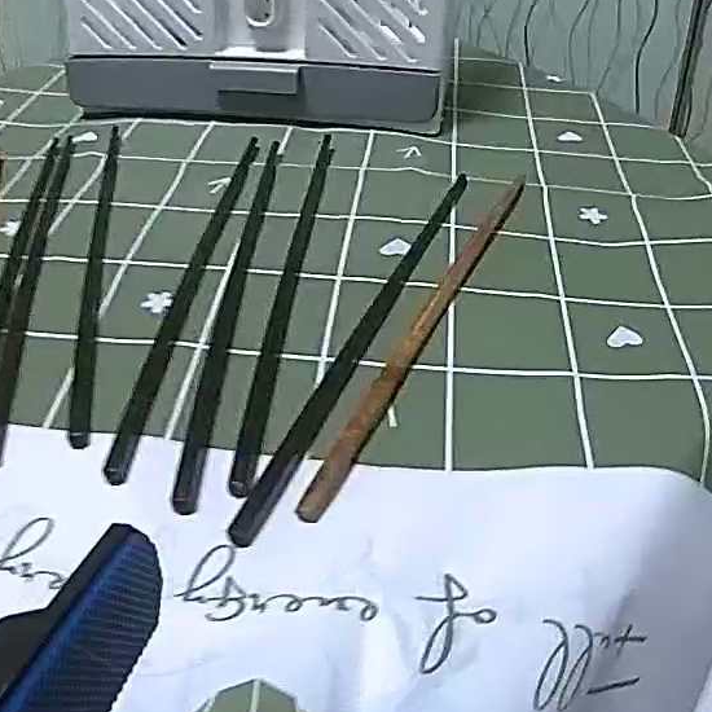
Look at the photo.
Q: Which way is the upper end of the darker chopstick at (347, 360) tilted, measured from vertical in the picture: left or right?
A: right
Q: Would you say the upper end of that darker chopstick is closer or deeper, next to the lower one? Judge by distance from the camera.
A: deeper
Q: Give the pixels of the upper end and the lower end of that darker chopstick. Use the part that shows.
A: (464, 176) and (235, 545)
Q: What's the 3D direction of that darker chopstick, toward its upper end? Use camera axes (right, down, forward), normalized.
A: [0.39, -0.62, 0.68]
